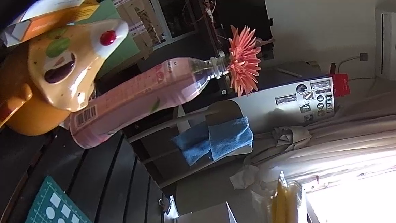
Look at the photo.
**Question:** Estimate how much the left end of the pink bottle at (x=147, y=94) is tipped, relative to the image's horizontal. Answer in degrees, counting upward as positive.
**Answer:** -27

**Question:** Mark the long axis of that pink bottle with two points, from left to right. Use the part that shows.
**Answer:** (x=74, y=139) and (x=226, y=62)

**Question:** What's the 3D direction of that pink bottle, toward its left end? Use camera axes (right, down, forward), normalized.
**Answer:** x=-0.93, y=0.37, z=0.06

